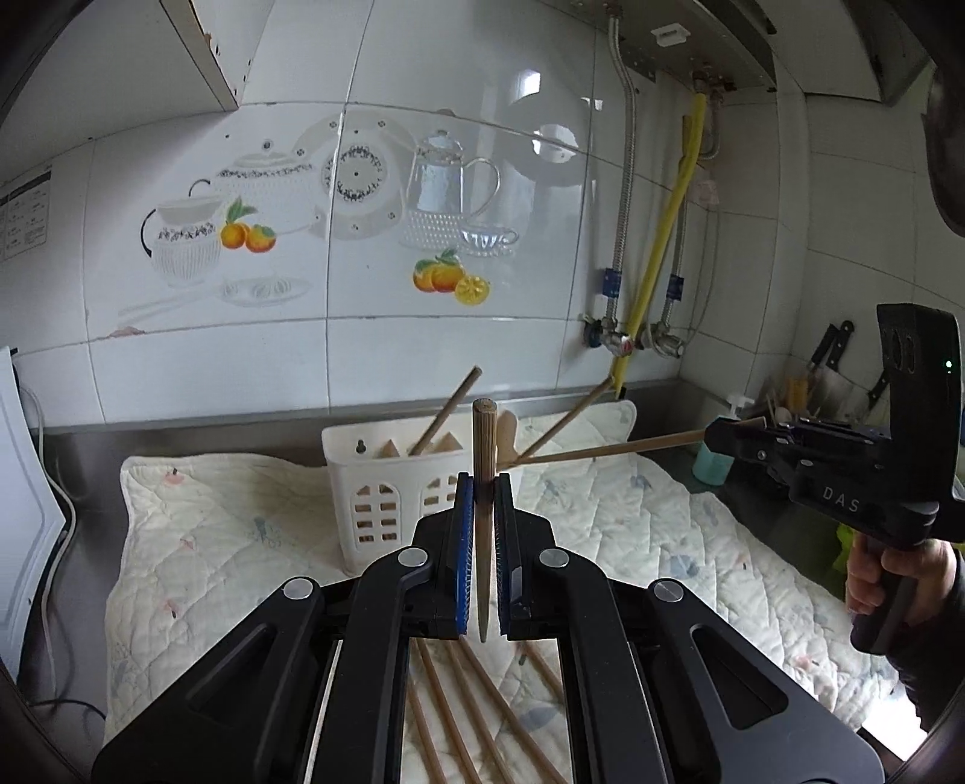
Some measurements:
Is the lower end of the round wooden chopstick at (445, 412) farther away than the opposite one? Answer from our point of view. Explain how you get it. Ends: lower (411, 457); upper (479, 367)
Axis, upper to lower (right, down, forward): x=-0.59, y=0.75, z=0.29
Result: Yes.
